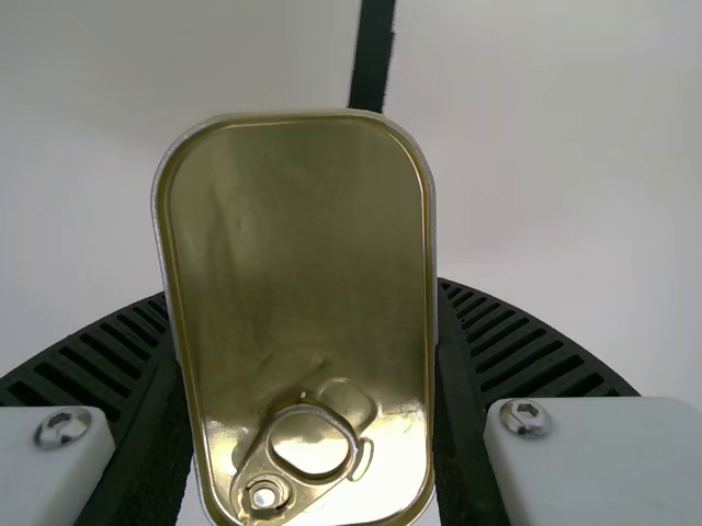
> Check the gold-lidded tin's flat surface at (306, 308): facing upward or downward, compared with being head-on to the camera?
Down.
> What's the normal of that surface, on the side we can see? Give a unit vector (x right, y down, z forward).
(0.09, 0.11, -0.99)
